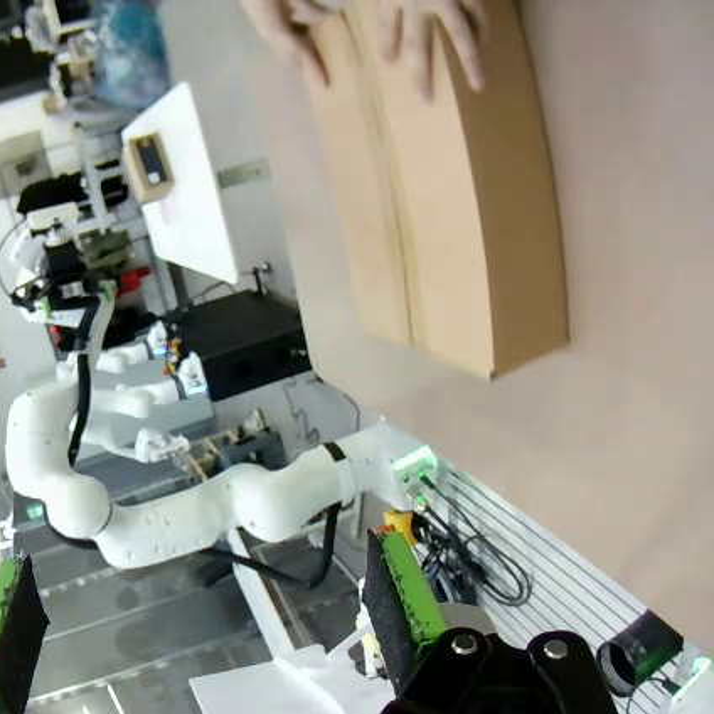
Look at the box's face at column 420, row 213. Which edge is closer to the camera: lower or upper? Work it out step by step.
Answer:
Normal (right, down, forward): (-0.86, 0.30, -0.42)
Result: Upper
